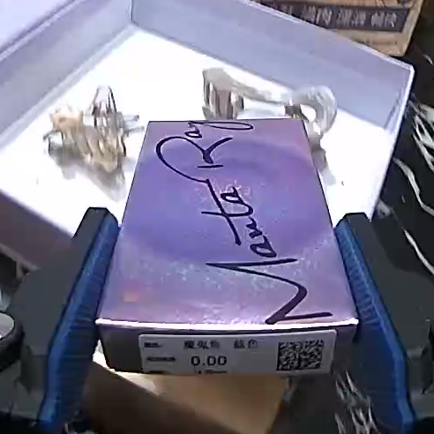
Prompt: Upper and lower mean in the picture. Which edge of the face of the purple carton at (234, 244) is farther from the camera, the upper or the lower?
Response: upper

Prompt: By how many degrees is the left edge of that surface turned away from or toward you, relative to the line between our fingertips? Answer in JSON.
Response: {"direction": "away", "degrees": 2}

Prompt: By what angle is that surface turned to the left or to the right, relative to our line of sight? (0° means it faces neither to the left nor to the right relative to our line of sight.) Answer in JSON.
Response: {"direction": "left", "degrees": 1}

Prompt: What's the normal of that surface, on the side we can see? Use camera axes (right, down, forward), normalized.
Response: [-0.03, -0.79, -0.61]

